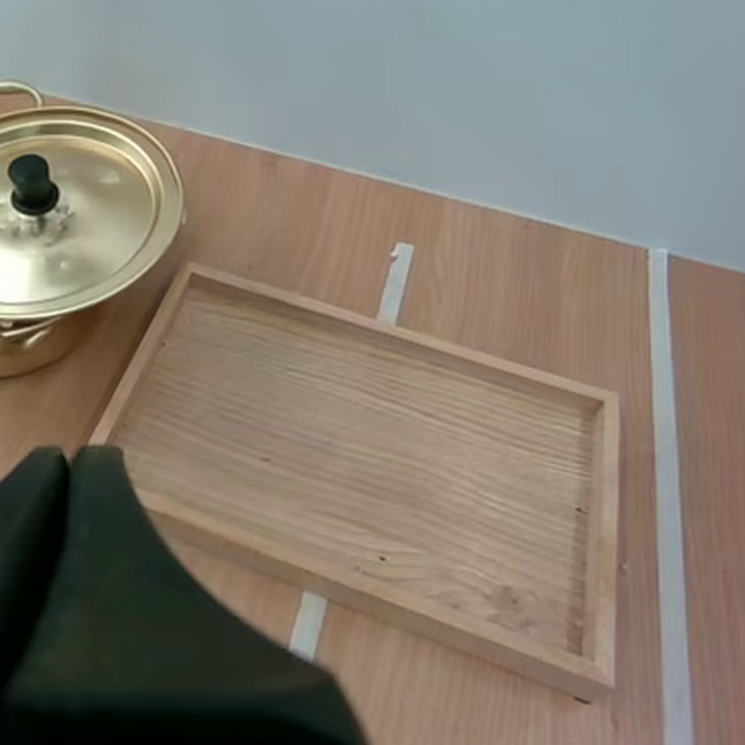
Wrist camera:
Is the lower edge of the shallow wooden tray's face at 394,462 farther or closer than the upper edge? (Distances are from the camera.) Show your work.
Normal (right, down, forward): x=0.21, y=-0.55, z=-0.81
Result: Closer.
